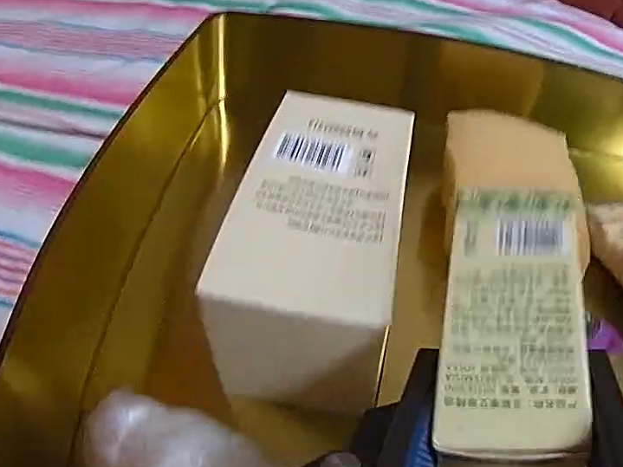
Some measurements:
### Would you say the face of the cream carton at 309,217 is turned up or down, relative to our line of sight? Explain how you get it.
Normal (right, down, forward): x=0.05, y=-0.68, z=-0.73
Result: up

